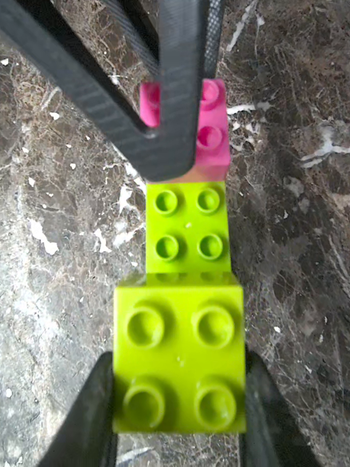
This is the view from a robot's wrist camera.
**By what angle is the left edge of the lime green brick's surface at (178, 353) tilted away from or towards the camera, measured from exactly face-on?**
Away by 1°

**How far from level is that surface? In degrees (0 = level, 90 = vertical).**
6°

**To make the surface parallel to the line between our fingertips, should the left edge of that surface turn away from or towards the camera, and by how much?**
Turn it towards the camera by 1°

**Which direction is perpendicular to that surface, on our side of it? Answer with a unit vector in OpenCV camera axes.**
(-0.03, -0.04, -1.00)

